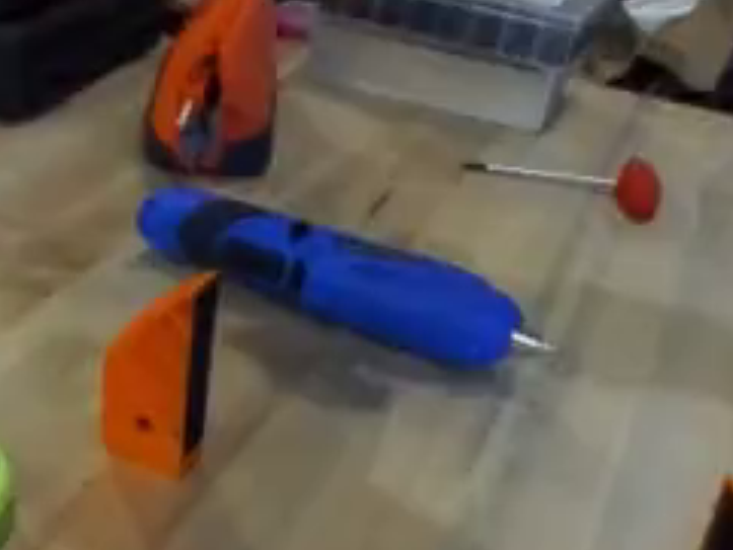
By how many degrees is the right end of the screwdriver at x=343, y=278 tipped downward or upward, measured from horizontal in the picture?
20 deg down
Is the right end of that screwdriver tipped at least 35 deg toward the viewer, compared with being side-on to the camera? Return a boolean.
False
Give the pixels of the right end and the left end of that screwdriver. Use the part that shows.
x=549, y=352 and x=141, y=206
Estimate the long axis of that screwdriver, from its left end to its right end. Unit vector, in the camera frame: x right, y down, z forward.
[0.88, 0.32, -0.34]
